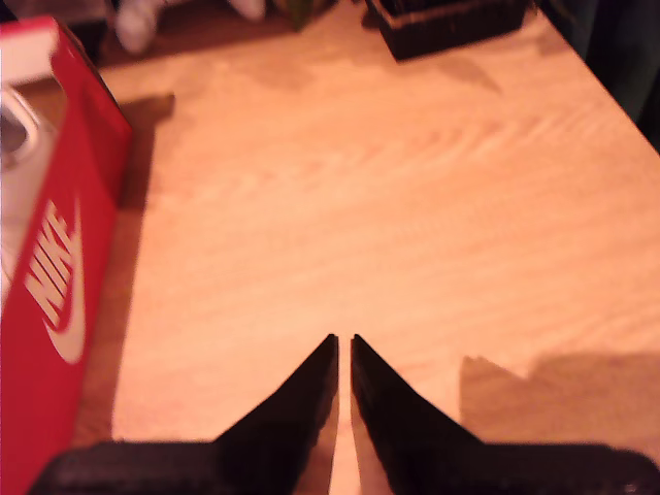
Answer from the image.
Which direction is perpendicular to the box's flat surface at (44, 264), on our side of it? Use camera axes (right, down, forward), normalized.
[0.99, -0.17, -0.04]
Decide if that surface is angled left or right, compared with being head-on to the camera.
right
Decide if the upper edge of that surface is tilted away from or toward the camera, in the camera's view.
away
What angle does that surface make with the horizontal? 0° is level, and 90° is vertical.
87°
